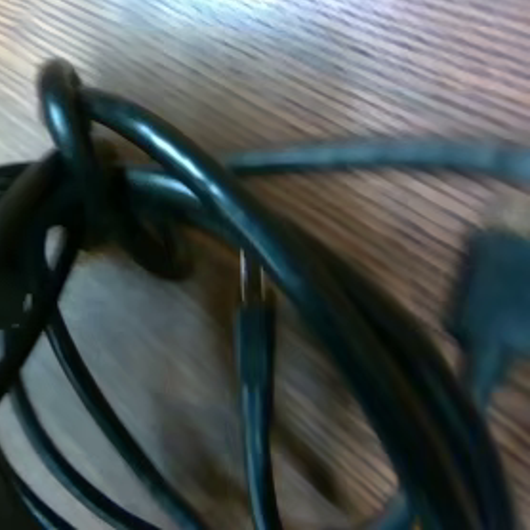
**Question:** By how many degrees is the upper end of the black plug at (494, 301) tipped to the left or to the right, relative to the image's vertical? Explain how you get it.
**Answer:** Ends: upper (509, 197); lower (480, 406)
Result: 8 degrees right.

